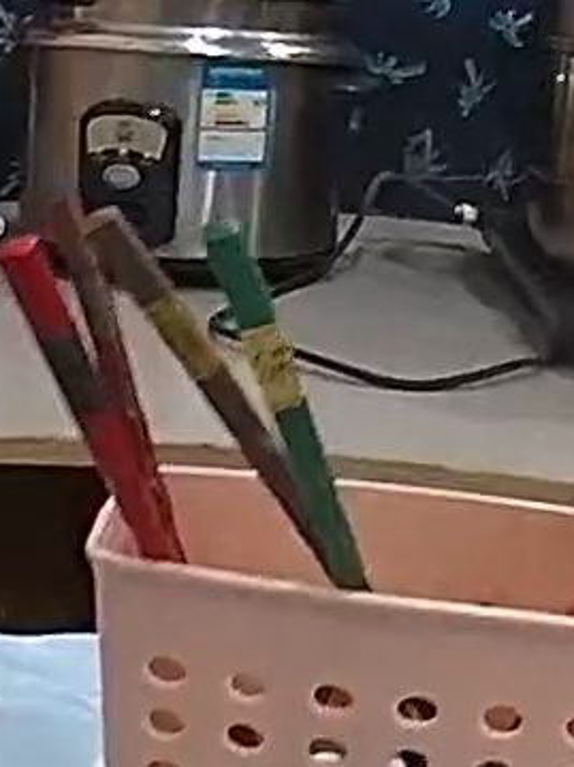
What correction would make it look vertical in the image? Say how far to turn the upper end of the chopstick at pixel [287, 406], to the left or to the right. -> Turn it 20 deg right.
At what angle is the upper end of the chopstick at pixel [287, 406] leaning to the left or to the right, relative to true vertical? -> 19 deg left.
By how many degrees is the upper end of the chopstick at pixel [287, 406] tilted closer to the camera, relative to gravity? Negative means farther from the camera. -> 21
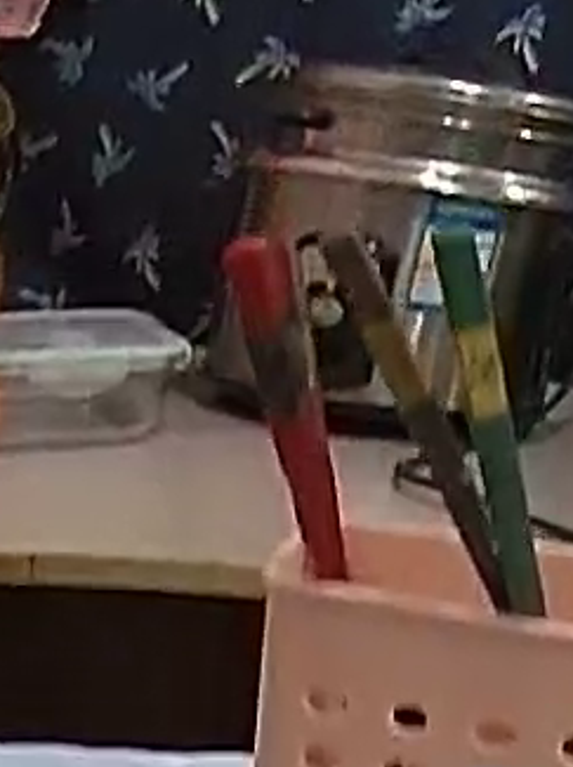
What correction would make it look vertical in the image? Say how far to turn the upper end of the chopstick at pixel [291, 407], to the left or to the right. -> Turn it 14 deg right.
